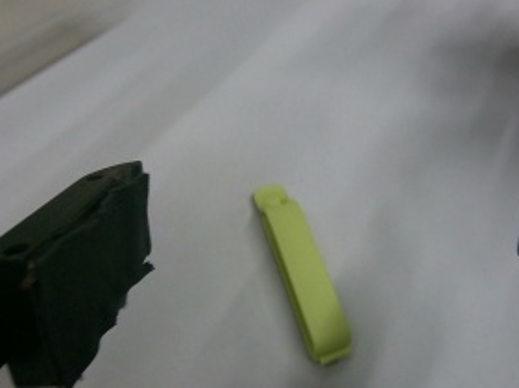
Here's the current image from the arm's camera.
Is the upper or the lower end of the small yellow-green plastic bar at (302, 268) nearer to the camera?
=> Lower.
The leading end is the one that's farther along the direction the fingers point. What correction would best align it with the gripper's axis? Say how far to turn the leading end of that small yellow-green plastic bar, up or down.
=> Turn it 40° down.
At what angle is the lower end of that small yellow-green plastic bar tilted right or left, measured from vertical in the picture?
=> 21° right.
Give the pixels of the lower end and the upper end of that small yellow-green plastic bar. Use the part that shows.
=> (337, 361) and (270, 183)
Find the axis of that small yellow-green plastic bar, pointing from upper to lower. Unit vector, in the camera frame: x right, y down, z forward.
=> [0.29, 0.83, -0.48]
